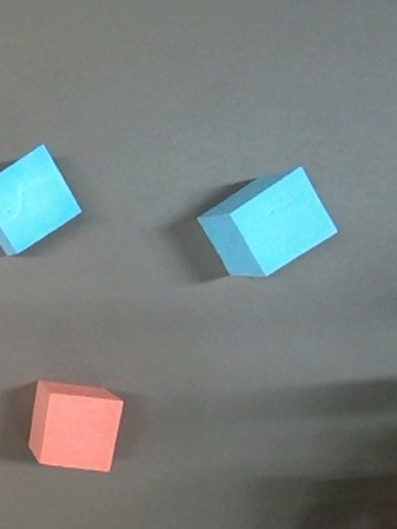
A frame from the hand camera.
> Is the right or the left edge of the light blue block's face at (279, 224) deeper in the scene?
Right.
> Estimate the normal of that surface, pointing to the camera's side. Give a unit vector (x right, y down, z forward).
x=0.38, y=0.03, z=-0.92
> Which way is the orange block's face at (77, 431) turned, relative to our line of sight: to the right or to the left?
Right.
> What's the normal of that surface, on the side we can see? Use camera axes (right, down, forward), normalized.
x=0.38, y=0.01, z=-0.92
